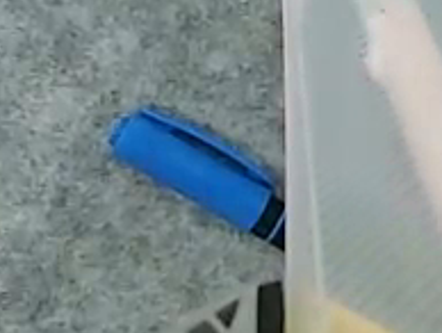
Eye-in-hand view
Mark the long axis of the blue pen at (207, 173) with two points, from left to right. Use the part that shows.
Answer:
(117, 119) and (295, 226)
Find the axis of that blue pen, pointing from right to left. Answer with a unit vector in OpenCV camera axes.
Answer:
x=-0.84, y=-0.51, z=-0.18
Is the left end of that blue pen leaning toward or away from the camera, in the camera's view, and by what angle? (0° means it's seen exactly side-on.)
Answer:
toward by 10 degrees
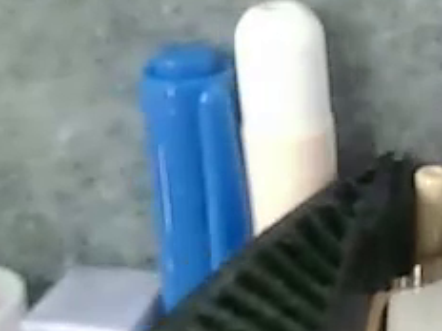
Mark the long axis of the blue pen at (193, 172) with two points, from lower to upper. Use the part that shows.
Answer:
(201, 305) and (186, 44)
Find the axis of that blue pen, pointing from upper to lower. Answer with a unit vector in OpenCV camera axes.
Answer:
x=0.06, y=0.92, z=0.40
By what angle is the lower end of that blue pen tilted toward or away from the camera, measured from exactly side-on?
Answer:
away by 24 degrees
